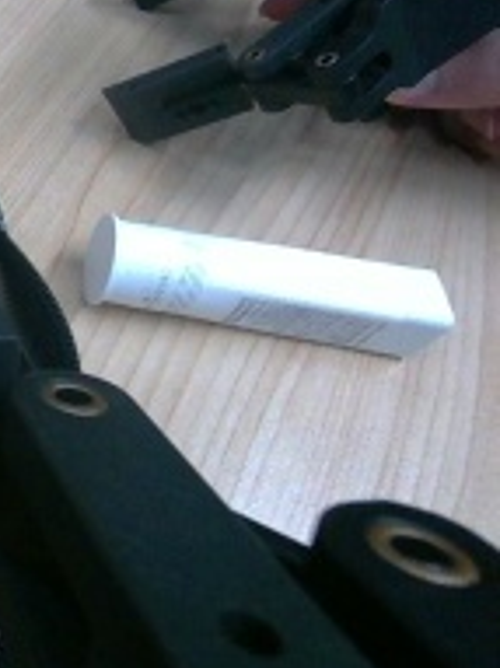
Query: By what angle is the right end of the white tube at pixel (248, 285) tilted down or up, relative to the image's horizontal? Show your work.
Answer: Ends: right (453, 319); left (86, 257)
Result: Down by 10°.
